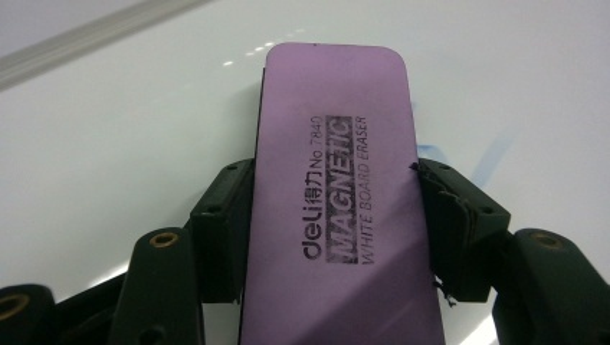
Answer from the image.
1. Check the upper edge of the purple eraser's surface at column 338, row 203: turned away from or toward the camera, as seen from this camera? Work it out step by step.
Normal (right, down, forward): [0.04, -0.39, -0.92]
Result: Away
